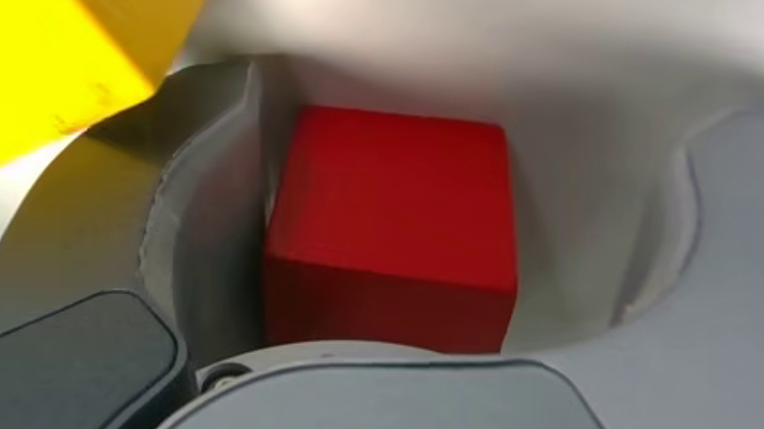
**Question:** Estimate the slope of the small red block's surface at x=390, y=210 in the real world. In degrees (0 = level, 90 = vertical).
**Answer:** 90°.

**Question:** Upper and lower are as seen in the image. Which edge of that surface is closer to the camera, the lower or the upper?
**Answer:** Lower.

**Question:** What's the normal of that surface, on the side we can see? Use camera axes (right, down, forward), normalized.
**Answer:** [0.08, -0.67, -0.74]

